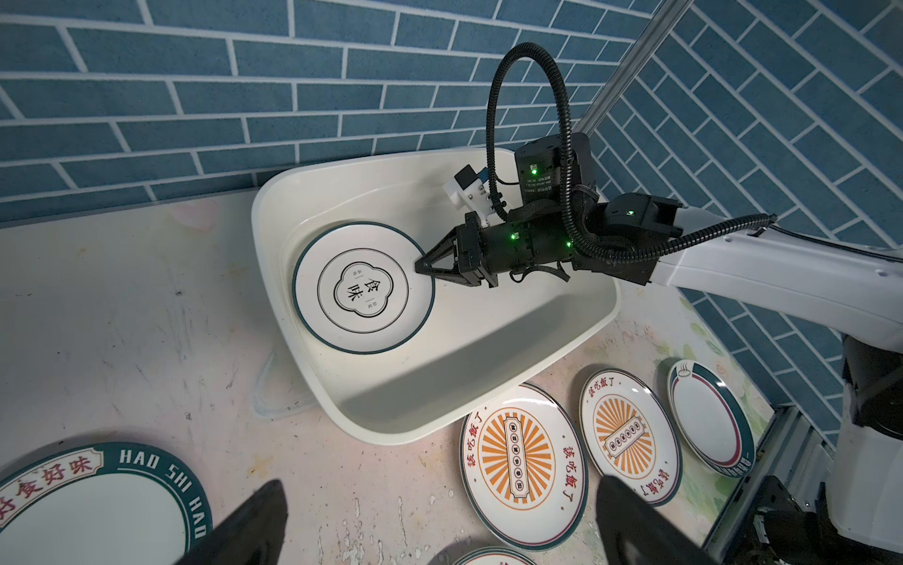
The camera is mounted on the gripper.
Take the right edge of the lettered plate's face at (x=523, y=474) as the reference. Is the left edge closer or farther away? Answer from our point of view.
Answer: closer
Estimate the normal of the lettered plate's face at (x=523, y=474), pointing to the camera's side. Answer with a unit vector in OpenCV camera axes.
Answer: [0.36, -0.51, -0.78]
